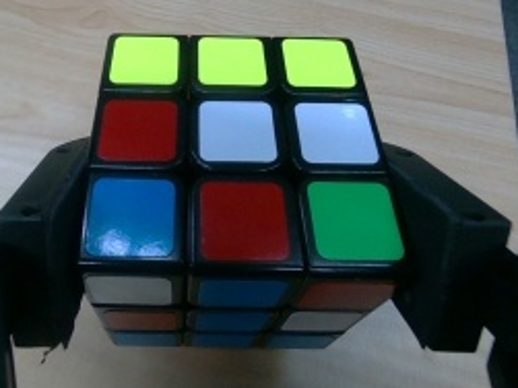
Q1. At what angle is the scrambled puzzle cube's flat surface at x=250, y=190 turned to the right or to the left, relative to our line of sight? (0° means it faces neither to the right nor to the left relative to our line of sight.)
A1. 9° to the right

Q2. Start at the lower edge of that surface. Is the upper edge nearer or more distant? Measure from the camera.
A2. more distant

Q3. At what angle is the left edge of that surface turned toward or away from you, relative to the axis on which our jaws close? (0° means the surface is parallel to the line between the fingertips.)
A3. 0°

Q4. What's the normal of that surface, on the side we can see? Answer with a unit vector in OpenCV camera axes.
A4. [0.16, -0.45, -0.88]

